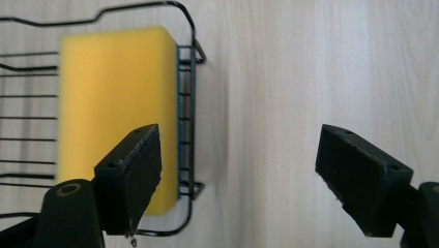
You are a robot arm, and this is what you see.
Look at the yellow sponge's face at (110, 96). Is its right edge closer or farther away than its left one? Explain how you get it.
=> Normal (right, down, forward): x=-0.11, y=-0.04, z=-0.99
Result: closer
